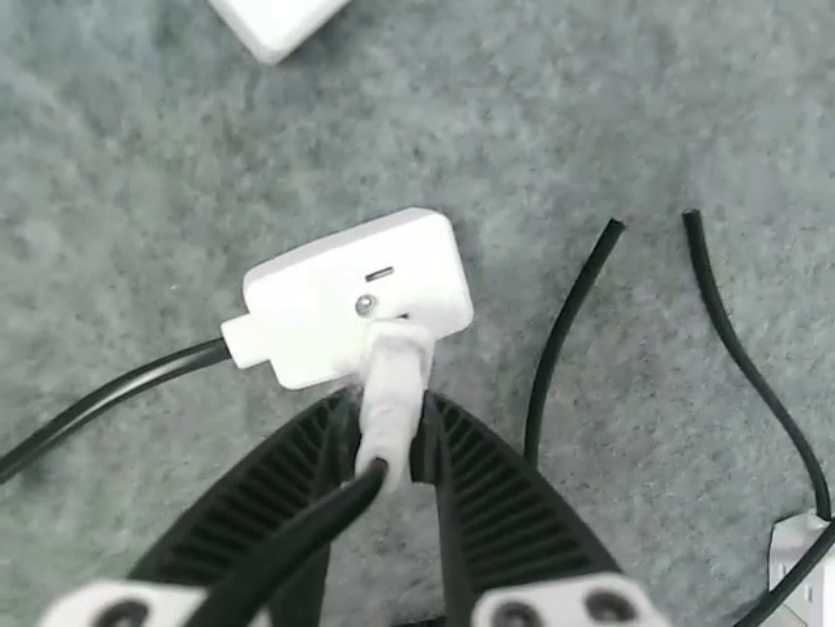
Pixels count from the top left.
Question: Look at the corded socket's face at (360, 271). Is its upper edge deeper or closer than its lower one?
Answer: Closer

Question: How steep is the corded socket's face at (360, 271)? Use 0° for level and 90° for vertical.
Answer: 5°

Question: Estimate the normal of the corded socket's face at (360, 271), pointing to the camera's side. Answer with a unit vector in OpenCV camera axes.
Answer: (0.22, 0.30, -0.93)

